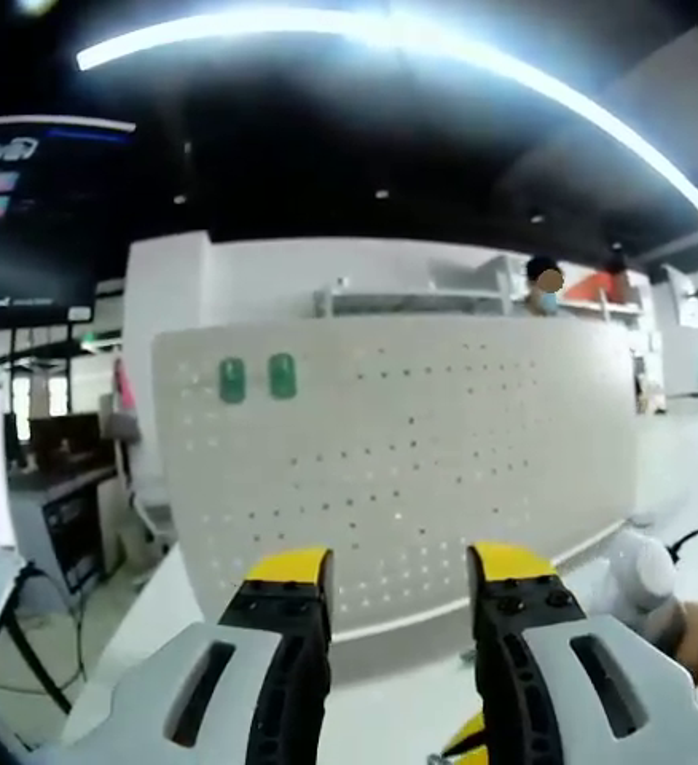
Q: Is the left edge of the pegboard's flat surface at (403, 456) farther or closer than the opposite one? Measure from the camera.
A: Closer
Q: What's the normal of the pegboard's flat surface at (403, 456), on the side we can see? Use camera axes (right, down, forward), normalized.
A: [0.20, -0.07, -0.98]
